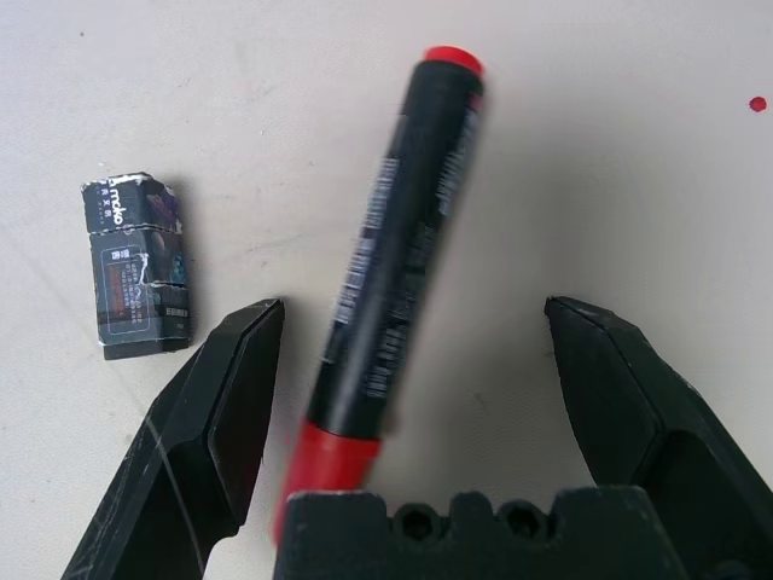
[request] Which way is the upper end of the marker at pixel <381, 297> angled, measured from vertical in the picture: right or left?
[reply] right
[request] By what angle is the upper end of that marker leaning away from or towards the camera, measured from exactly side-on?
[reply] 1 degree away
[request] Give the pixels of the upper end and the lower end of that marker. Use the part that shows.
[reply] <460, 49> and <301, 548>
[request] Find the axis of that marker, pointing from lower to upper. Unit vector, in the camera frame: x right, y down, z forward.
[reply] [0.30, -0.95, 0.03]
